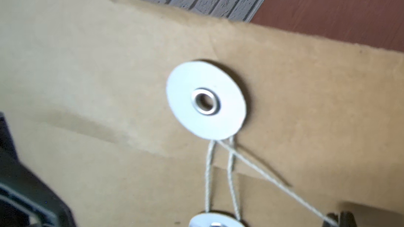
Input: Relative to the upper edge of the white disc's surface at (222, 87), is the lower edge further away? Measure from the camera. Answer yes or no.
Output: Yes
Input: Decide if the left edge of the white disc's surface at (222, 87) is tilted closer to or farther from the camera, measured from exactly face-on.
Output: Farther
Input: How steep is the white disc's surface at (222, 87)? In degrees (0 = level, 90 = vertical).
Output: 54°
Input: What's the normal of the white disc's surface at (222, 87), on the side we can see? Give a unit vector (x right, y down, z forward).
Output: (-0.54, 0.47, -0.69)
